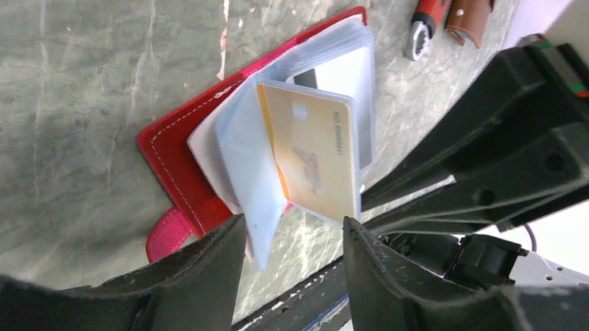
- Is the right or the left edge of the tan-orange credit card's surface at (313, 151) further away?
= left
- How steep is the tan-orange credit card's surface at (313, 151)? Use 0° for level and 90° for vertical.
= 83°
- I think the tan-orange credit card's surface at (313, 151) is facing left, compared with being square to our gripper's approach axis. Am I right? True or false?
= true
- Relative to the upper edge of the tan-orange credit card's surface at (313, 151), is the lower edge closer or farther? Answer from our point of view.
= farther
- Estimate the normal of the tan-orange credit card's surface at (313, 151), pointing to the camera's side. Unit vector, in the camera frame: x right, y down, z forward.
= x=-0.56, y=0.58, z=-0.60
